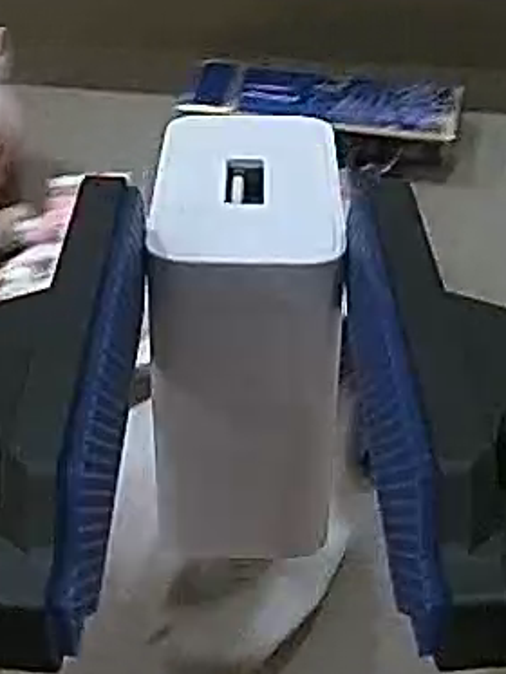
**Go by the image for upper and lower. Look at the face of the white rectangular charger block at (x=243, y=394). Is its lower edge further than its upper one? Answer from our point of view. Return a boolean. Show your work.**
Normal (right, down, forward): x=0.03, y=0.71, z=-0.71
Result: true

